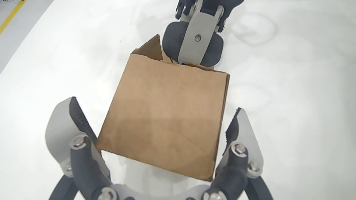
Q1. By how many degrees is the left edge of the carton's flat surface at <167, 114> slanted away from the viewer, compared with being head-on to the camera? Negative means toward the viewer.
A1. 4

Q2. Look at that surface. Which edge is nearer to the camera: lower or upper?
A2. lower

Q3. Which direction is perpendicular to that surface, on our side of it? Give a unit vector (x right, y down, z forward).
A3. x=0.00, y=-0.34, z=-0.94

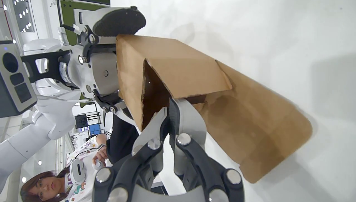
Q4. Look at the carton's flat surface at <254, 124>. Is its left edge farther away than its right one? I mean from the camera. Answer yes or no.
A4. yes

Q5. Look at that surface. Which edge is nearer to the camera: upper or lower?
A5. upper

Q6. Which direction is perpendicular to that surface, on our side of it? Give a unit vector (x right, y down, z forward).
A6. x=-0.82, y=0.12, z=-0.56

